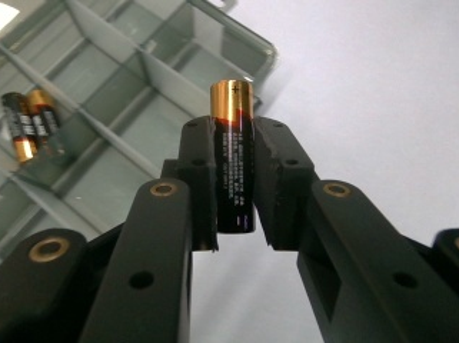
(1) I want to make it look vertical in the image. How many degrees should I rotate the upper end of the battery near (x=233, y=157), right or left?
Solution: Turn it right by 2°
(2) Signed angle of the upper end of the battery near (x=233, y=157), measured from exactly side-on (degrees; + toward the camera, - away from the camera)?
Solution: -6
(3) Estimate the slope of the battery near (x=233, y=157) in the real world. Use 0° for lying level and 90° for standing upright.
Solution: 12°
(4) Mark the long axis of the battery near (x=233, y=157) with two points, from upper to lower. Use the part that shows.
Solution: (x=231, y=80) and (x=235, y=232)
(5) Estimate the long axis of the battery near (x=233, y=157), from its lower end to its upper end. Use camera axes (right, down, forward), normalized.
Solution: x=-0.03, y=-1.00, z=0.05
